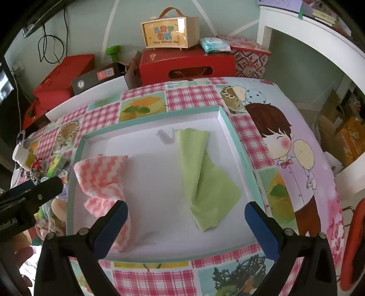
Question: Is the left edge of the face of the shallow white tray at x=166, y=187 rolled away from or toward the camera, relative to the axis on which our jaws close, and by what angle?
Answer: Away from the camera by 4 deg.

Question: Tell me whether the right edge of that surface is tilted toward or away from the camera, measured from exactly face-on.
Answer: Toward the camera.

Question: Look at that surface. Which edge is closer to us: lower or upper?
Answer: The lower edge.

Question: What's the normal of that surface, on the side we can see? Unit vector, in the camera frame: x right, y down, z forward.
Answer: x=-0.08, y=-0.56, z=-0.83

